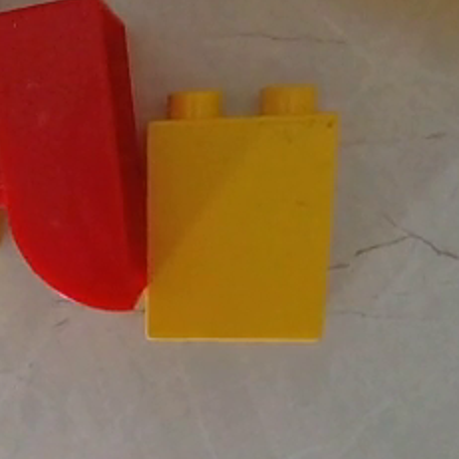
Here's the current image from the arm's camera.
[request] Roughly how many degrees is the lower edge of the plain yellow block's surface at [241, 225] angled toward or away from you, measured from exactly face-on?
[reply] Away from me by 6°.
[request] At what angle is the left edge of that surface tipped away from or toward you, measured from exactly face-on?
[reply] Toward me by 3°.
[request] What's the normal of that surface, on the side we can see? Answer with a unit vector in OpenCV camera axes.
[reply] (0.04, 0.10, -0.99)
